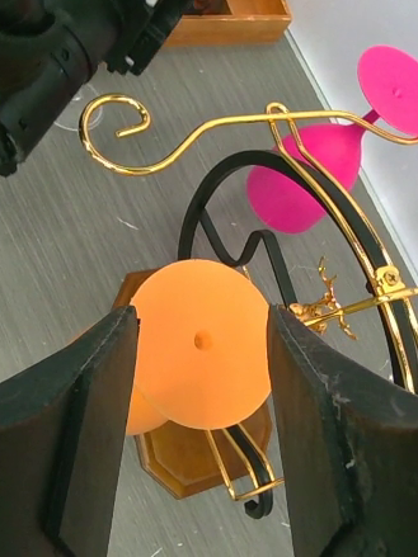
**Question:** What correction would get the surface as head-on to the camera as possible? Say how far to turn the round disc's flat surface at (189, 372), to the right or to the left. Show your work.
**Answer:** Normal (right, down, forward): (0.36, -0.31, -0.88)
Result: turn it 19° left

